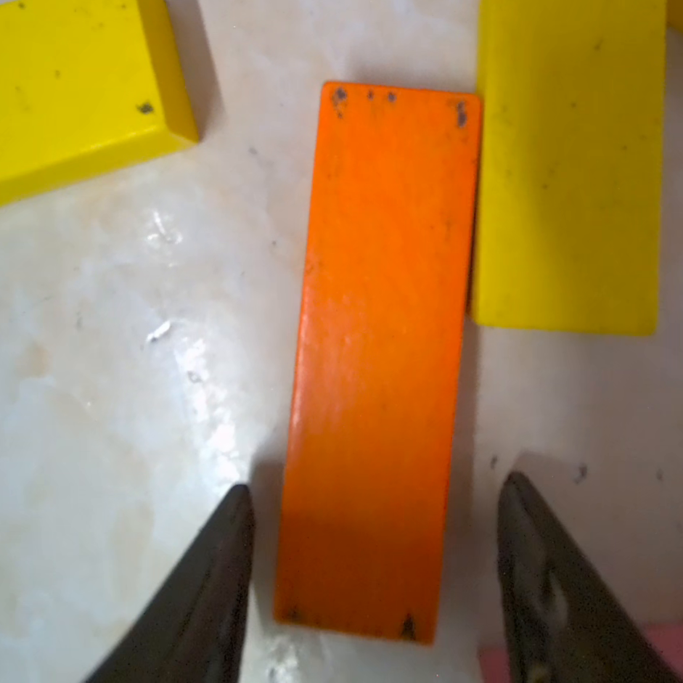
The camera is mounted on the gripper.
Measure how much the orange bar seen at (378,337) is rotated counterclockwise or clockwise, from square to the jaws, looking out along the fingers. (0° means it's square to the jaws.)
Clockwise by 4°.
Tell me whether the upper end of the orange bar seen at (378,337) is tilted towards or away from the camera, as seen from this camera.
Towards.
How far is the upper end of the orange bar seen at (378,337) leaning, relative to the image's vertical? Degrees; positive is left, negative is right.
-3
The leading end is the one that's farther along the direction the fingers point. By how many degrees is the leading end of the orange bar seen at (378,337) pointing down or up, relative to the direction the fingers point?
Up by 62°.
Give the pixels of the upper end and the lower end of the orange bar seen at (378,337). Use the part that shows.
(394,86) and (360,634)
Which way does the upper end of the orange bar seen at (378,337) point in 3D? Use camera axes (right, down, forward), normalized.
(0.06, -0.98, -0.17)
